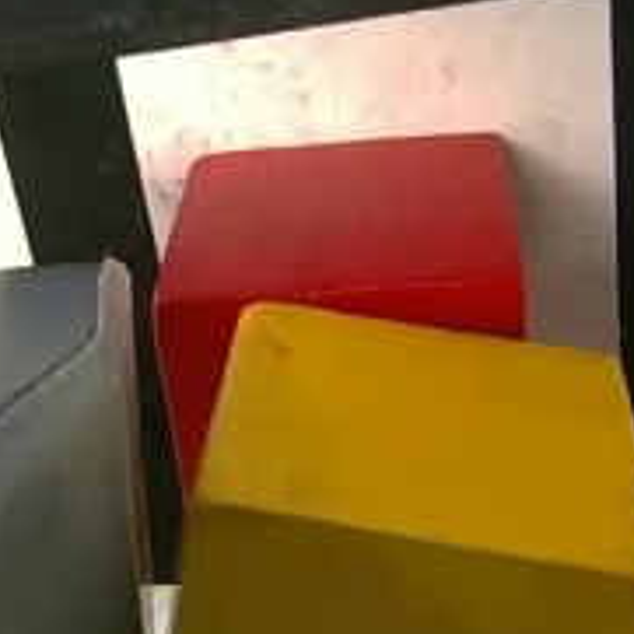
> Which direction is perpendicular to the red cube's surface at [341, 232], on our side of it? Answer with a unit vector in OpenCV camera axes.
[-0.07, -0.86, -0.51]
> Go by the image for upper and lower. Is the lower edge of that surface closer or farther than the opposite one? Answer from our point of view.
closer
